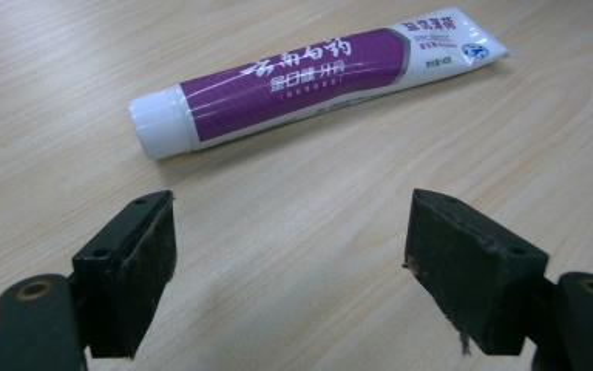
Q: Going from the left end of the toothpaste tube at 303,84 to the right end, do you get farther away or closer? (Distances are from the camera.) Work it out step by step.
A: Ends: right 505,25; left 137,133
Axis, left to right (right, down, forward): [0.89, -0.33, 0.32]
Result: farther away
